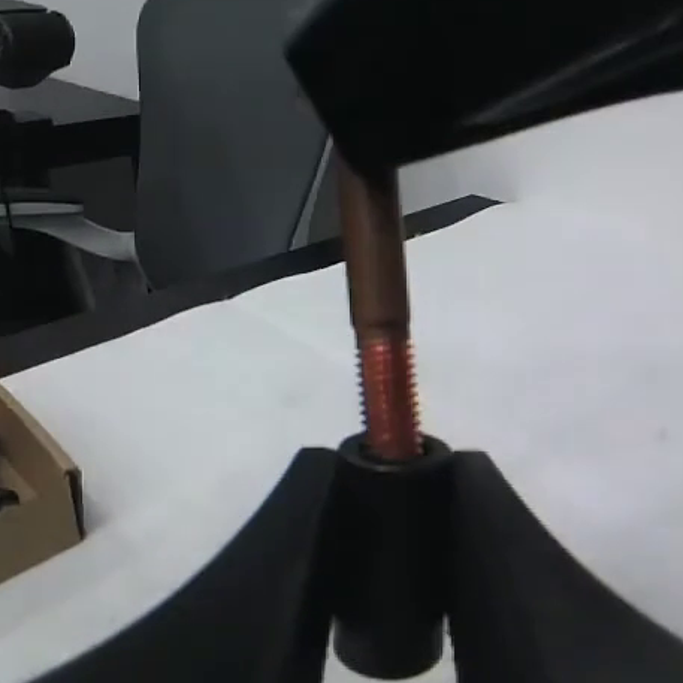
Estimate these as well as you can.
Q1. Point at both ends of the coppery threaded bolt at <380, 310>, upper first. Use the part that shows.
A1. <363, 161> and <397, 460>

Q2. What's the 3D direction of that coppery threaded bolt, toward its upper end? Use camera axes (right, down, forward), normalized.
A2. (-0.11, -0.99, -0.07)

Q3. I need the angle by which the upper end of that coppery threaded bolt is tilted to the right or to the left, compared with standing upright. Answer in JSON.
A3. {"direction": "left", "degrees": 6}

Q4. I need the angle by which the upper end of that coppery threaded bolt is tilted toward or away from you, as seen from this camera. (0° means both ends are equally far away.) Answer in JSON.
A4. {"direction": "toward", "degrees": 2}

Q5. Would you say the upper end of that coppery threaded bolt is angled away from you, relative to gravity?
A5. yes

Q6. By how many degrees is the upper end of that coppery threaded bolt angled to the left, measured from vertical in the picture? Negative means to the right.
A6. 6

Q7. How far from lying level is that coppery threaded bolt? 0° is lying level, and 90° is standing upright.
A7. 66°

